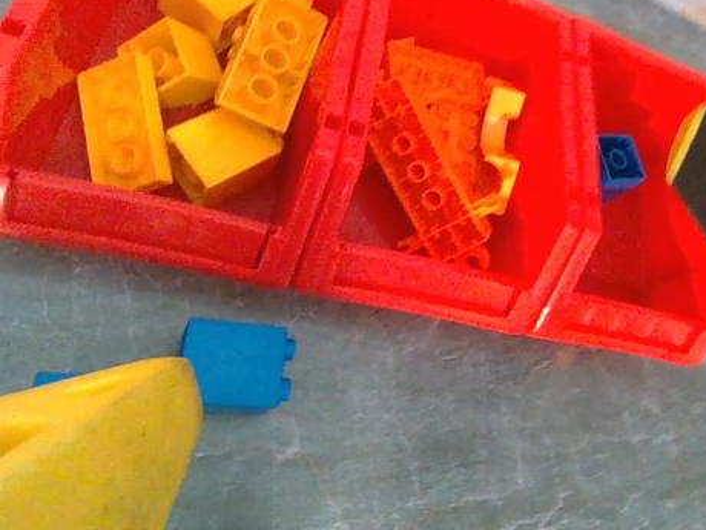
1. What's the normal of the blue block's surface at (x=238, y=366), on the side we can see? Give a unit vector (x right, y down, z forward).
(0.31, -0.29, -0.91)
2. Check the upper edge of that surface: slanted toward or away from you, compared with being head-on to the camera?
Away
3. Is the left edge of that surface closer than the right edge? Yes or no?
Yes
